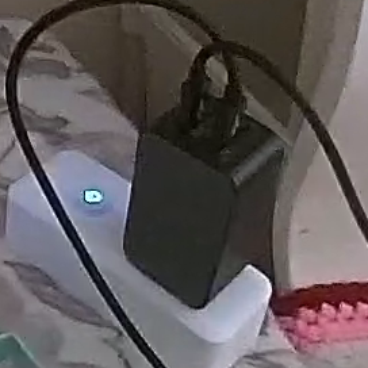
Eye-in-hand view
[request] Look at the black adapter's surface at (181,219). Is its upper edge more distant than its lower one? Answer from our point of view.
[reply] no
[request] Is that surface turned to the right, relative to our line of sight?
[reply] no
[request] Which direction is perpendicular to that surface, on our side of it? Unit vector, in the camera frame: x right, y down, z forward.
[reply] (-0.52, 0.48, -0.71)
